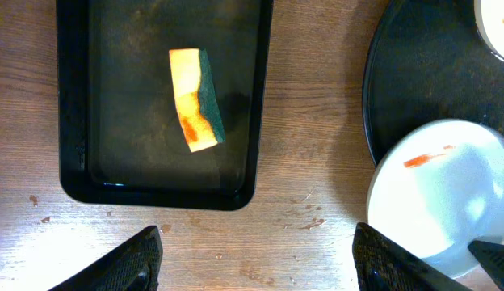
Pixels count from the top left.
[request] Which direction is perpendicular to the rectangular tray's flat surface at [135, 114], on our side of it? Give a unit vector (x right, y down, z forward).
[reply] x=0.08, y=0.16, z=-0.98
